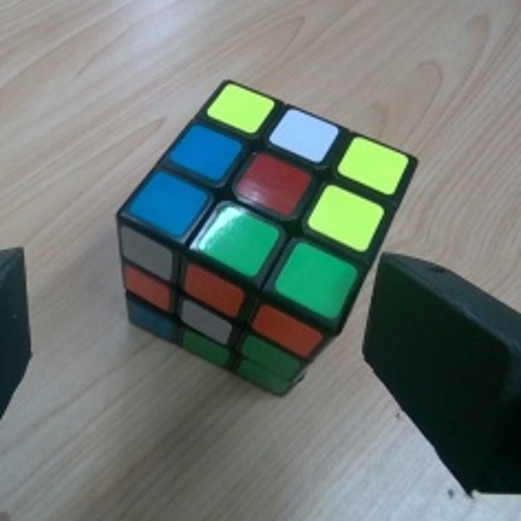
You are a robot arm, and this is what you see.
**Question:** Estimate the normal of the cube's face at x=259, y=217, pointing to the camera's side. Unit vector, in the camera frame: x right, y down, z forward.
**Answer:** [0.19, -0.45, -0.87]

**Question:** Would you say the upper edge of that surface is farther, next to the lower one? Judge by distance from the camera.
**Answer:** Yes.

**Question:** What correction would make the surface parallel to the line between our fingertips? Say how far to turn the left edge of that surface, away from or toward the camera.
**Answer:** 0 degrees.

